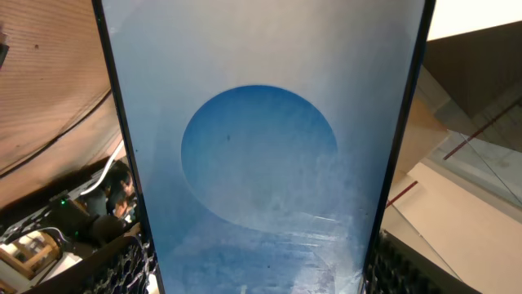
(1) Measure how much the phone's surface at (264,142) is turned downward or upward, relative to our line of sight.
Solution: down by 21 deg
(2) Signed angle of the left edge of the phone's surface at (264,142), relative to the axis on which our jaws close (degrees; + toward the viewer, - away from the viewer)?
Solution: -1
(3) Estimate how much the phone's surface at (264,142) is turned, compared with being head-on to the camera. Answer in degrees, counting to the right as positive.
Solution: -1
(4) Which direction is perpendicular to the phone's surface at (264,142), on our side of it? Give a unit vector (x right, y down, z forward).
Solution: [-0.02, 0.37, -0.93]
